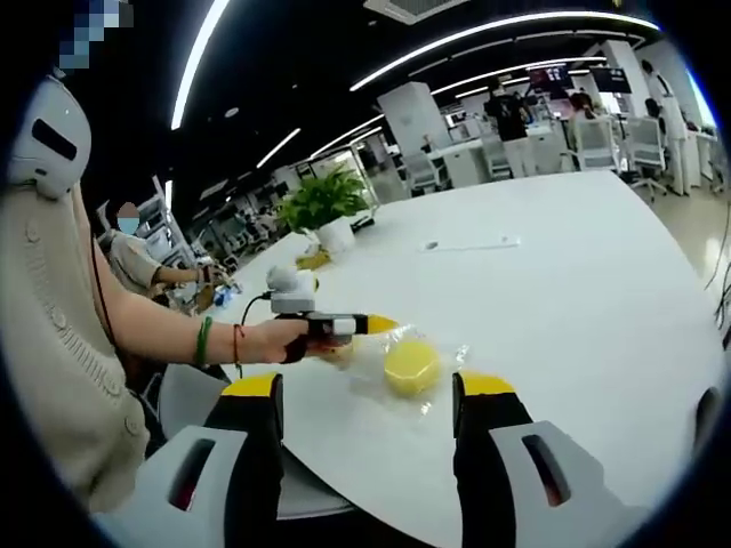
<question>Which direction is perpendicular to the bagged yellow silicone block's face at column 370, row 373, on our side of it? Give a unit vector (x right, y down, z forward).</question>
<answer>x=-0.41, y=-0.81, z=-0.41</answer>
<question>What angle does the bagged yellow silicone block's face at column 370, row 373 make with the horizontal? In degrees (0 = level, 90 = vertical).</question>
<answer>0 degrees</answer>
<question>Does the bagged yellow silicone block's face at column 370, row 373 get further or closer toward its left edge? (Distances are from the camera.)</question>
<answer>further</answer>
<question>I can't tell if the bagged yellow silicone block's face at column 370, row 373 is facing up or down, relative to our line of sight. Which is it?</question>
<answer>up</answer>
